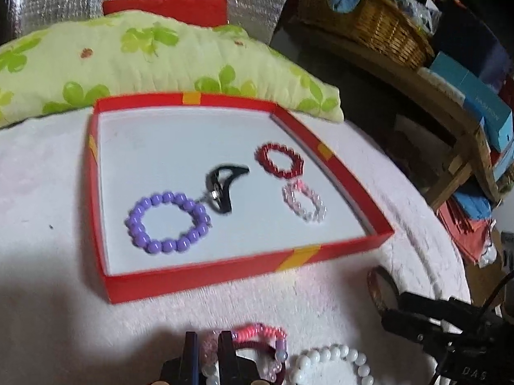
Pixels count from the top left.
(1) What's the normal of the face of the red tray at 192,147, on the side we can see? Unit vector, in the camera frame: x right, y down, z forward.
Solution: (0.33, -0.73, -0.59)
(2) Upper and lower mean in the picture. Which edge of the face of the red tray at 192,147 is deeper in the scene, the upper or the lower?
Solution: upper
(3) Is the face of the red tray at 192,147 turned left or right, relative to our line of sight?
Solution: right
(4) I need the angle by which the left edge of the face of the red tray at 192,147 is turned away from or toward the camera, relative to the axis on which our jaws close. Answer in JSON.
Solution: {"direction": "toward", "degrees": 10}
